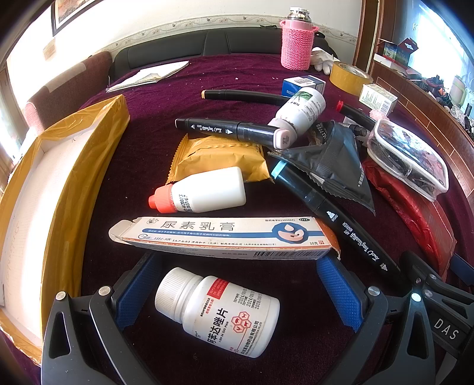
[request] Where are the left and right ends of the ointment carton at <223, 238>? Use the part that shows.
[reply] <108, 228> and <339, 236>
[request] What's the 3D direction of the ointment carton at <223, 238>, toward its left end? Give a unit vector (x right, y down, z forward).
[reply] (-1.00, 0.00, 0.09)
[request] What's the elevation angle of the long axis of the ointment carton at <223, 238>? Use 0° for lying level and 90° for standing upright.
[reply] 4°
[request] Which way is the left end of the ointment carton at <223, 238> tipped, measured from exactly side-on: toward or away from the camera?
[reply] away from the camera
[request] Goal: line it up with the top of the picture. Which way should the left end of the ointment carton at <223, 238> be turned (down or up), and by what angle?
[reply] turn it 2° down
